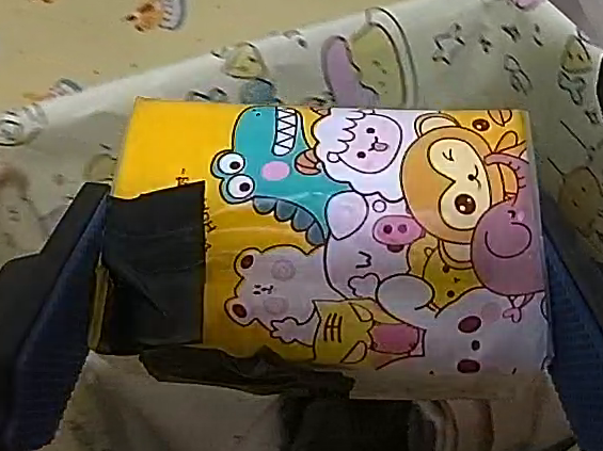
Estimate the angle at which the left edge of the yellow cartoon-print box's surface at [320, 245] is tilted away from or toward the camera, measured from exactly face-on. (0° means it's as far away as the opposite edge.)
away from the camera by 1 degree

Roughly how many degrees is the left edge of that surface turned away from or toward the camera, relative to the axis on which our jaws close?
away from the camera by 2 degrees

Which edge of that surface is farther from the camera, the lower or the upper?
the upper edge

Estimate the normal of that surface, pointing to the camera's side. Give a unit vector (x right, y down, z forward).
(-0.04, -0.36, -0.93)

